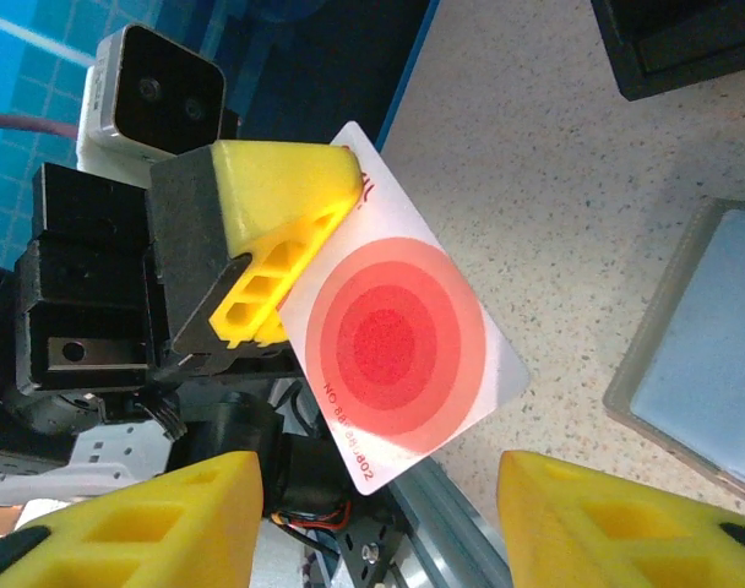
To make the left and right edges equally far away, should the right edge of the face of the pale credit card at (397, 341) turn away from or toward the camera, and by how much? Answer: turn it away from the camera by 37 degrees
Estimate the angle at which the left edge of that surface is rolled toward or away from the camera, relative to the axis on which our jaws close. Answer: away by 39 degrees
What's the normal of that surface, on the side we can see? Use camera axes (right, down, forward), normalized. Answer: (-0.64, -0.09, -0.77)
